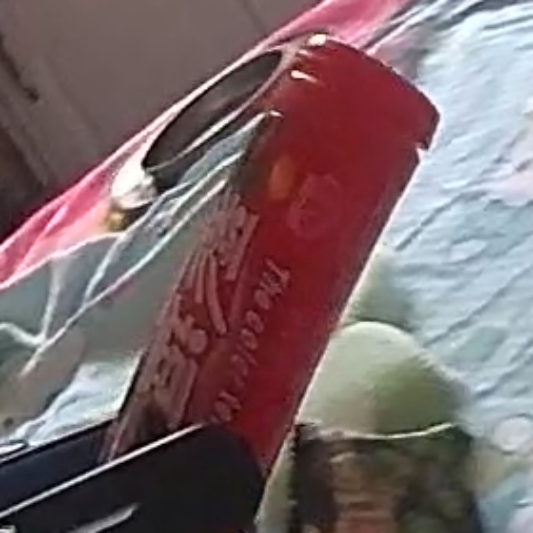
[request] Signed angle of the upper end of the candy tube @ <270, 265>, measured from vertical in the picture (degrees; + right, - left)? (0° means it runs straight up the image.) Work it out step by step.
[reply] Ends: upper <379, 61>; lower <178, 476>
Result: 26
